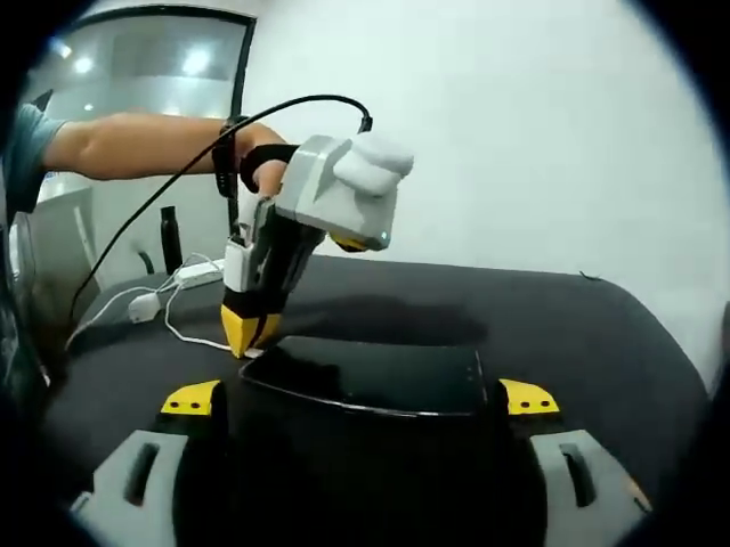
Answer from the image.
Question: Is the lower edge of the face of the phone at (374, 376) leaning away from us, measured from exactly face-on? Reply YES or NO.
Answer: NO

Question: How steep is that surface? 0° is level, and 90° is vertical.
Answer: 1 degree

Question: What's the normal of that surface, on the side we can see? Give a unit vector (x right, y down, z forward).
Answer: [-0.05, -0.97, -0.24]

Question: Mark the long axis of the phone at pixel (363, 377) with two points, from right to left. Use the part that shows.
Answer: (486, 380) and (242, 355)

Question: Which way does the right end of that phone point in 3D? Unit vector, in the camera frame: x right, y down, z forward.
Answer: [0.97, 0.00, -0.24]

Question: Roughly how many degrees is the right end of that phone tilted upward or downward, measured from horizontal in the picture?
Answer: downward by 6 degrees

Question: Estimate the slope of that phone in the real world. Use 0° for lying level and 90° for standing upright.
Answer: 0 degrees

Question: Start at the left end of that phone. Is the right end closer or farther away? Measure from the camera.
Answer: closer

